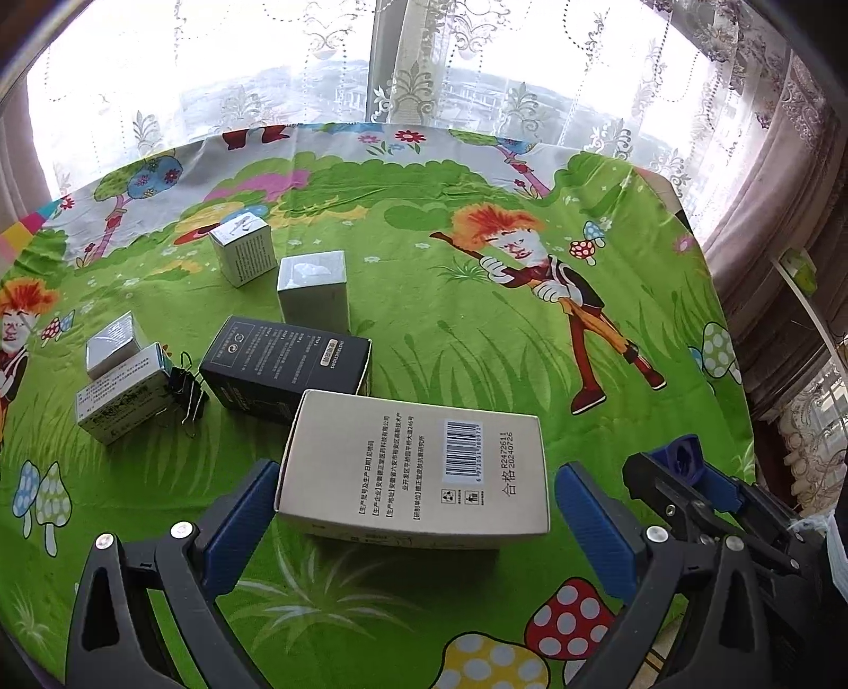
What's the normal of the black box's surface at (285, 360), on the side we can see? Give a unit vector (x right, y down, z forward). (0.12, -0.62, -0.78)
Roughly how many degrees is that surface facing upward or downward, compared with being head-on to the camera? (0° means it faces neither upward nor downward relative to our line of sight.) 36 degrees up
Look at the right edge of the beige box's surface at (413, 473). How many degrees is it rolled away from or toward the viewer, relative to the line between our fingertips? 6 degrees away
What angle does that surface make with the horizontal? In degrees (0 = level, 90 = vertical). 2 degrees
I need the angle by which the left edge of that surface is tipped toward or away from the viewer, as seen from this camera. 6 degrees toward
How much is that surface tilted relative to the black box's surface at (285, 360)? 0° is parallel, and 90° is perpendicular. 0 degrees
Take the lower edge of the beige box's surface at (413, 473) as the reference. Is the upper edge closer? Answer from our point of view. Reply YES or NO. NO
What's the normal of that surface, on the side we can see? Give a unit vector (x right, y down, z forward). (0.13, -0.61, -0.78)
